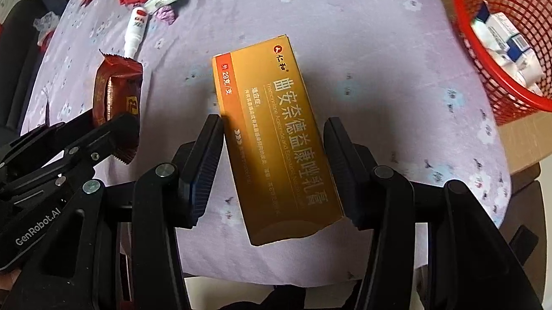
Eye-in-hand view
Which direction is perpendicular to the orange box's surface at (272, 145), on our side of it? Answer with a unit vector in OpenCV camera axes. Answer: (-0.08, -0.12, -0.99)
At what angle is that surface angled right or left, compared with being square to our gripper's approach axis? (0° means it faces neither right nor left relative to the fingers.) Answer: left by 8°
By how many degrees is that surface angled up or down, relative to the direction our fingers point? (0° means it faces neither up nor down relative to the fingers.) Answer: up by 44°
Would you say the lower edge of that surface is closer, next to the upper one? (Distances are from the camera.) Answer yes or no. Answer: yes
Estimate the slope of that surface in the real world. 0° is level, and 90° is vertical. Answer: 15°
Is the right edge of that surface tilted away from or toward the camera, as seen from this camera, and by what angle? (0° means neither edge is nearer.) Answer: toward the camera by 6°
